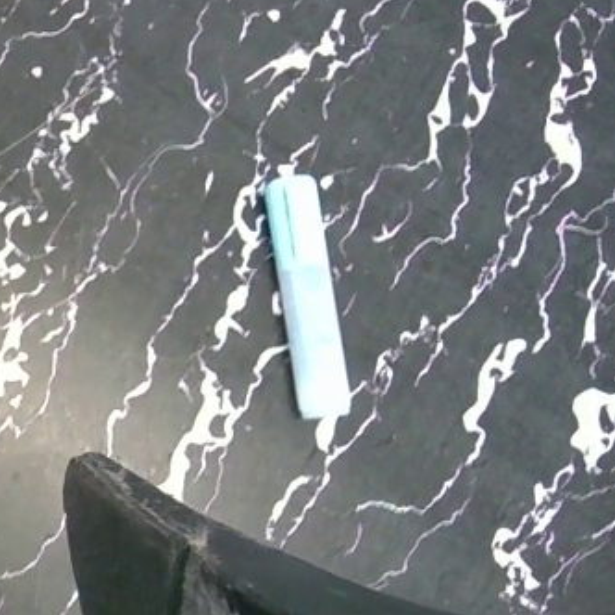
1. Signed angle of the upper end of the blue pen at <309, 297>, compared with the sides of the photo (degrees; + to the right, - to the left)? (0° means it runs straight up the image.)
-9
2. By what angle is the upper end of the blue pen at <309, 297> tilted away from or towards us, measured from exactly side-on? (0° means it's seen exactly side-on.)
away by 2°
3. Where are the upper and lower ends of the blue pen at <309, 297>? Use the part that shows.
<290, 176> and <327, 417>
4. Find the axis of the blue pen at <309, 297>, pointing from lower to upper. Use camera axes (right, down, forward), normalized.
(-0.15, -0.99, 0.03)
